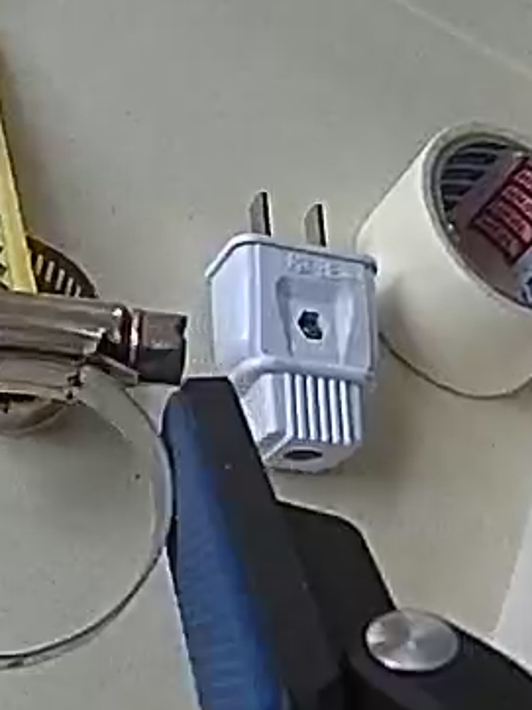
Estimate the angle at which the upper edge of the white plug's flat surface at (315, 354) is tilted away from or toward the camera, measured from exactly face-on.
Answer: away from the camera by 24 degrees
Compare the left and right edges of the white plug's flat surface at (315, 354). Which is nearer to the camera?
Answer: the left edge
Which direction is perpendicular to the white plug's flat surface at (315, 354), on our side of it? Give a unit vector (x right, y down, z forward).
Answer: x=0.42, y=-0.36, z=-0.83
